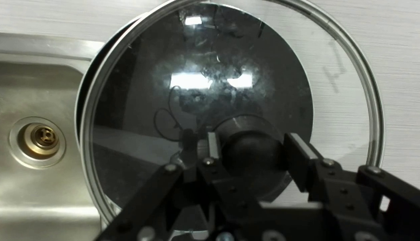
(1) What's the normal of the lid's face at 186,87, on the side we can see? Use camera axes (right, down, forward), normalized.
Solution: x=0.09, y=0.11, z=-0.99
